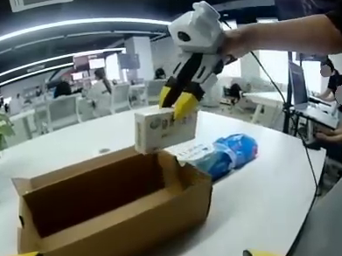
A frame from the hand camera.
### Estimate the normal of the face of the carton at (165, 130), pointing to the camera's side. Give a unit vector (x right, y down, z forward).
[0.63, 0.26, -0.73]

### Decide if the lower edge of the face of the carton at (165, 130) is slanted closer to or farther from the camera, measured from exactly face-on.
Farther from the camera.

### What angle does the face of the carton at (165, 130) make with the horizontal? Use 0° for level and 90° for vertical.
87°.

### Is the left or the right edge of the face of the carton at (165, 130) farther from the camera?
The right edge.

